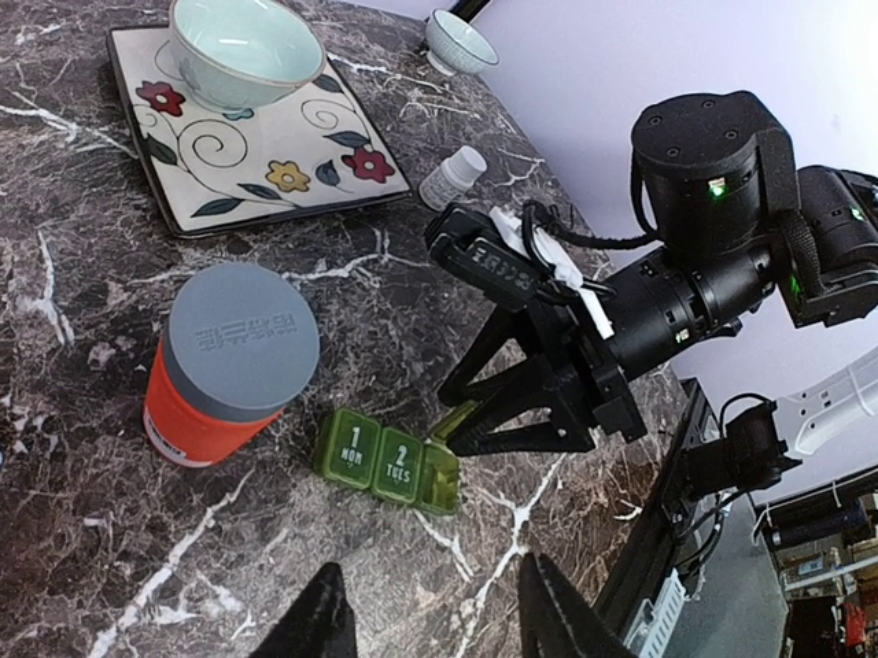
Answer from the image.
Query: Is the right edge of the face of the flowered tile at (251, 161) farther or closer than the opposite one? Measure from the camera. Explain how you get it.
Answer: Normal (right, down, forward): x=0.61, y=-0.45, z=-0.66
Result: Farther
